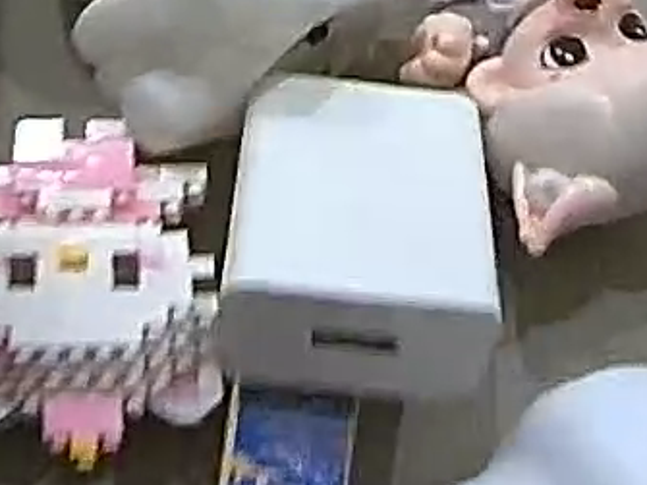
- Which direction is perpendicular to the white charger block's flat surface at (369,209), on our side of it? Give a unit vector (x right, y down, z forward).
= (0.12, -0.65, -0.75)
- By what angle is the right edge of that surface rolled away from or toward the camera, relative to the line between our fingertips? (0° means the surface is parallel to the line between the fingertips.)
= 6° away
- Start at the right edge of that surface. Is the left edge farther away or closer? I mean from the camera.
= closer
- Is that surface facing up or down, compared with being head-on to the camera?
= up
